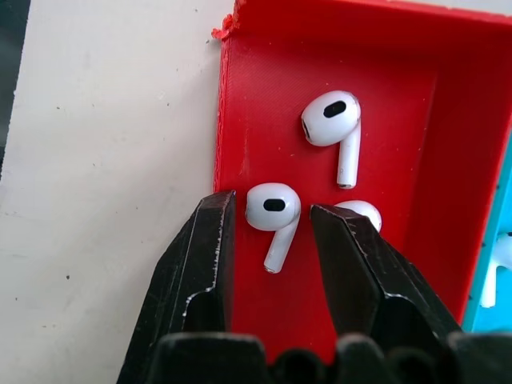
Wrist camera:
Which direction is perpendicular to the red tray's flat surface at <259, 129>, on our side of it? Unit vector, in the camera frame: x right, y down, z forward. x=0.08, y=0.22, z=-0.97
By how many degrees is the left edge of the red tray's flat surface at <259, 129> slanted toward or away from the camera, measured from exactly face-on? Toward by 5°
